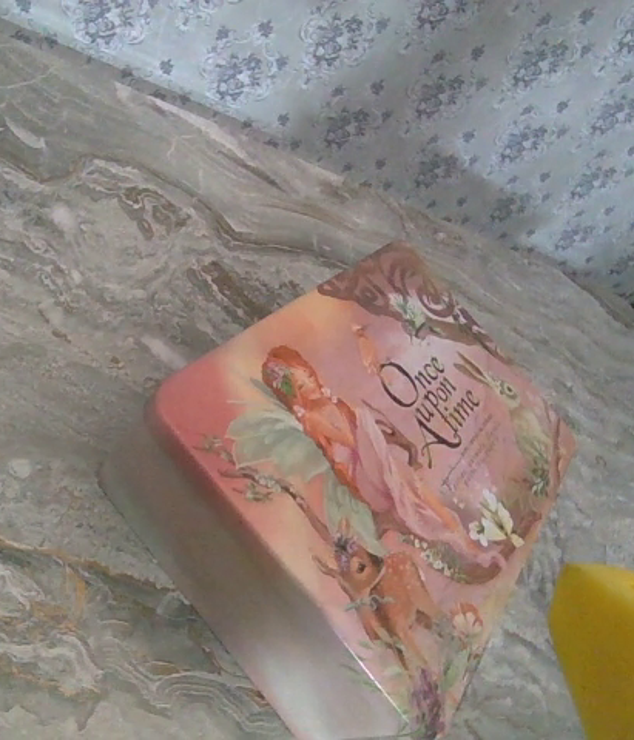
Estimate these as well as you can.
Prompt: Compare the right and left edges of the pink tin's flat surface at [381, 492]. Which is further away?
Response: right

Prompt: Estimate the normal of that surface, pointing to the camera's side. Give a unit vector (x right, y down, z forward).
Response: x=0.57, y=-0.49, z=-0.66

